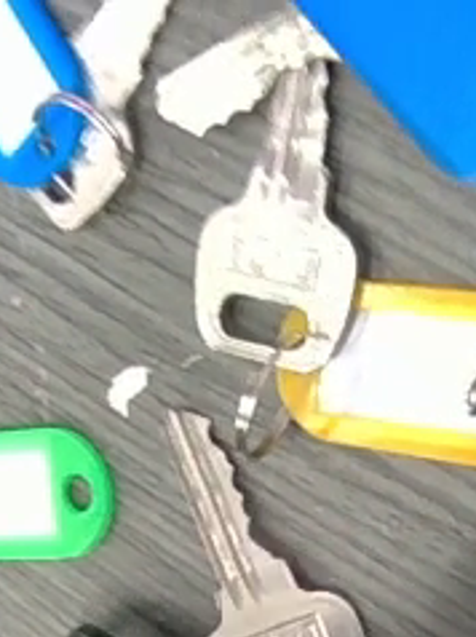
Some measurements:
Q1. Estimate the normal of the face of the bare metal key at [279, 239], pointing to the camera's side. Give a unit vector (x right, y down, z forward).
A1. [-0.51, -0.01, -0.86]

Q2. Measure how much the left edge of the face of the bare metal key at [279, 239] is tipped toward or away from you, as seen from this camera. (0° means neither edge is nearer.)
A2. Away from me by 29°.

